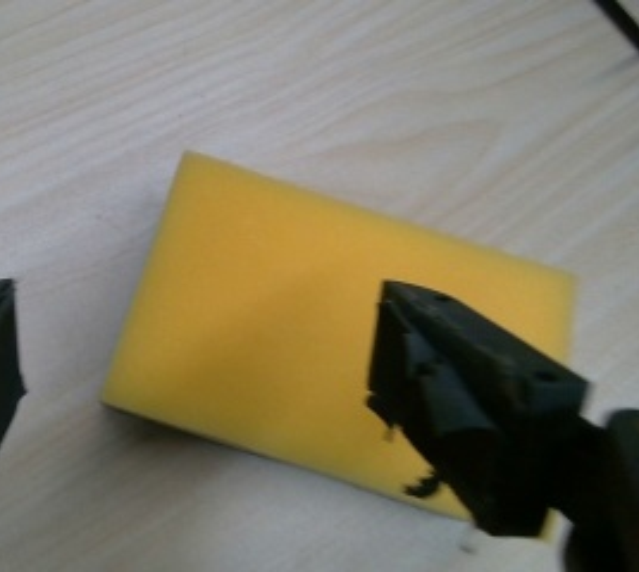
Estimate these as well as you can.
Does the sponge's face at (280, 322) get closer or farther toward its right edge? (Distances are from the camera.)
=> Farther.
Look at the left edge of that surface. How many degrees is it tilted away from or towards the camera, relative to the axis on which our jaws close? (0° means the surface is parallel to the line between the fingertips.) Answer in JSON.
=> {"direction": "towards", "degrees": 3}
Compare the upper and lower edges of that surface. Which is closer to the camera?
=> The lower edge.
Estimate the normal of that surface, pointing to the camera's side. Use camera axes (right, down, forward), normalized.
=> [0.35, -0.26, -0.90]
